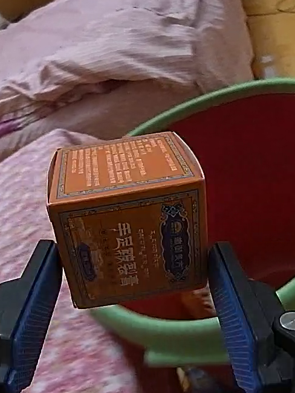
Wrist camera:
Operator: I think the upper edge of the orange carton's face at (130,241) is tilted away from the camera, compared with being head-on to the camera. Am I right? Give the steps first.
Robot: Normal (right, down, forward): [0.15, 0.45, -0.88]
Result: no
